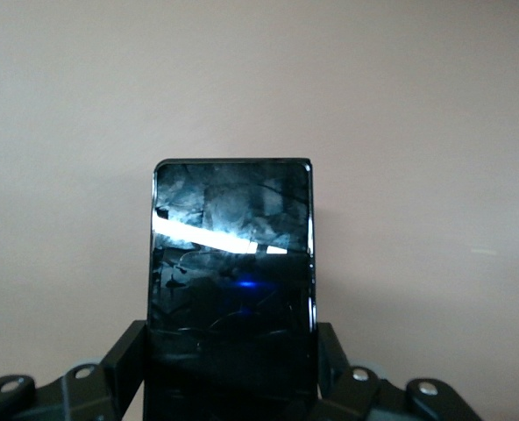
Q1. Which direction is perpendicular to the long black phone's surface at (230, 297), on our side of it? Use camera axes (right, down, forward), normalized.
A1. (-0.04, -0.16, -0.99)

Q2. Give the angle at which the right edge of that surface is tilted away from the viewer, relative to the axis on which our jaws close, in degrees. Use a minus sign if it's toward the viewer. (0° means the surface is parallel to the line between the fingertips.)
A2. -3

